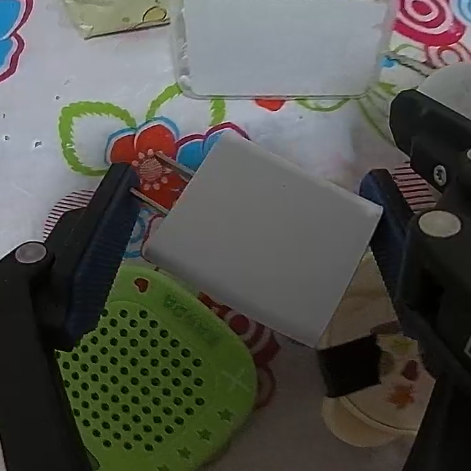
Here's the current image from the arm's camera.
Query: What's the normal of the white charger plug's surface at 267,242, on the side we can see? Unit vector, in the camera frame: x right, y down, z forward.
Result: (-0.04, -0.26, -0.97)
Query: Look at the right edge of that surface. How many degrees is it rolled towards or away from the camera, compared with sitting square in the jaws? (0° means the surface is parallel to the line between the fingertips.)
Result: Towards by 2°.
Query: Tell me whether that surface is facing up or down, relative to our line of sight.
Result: Up.
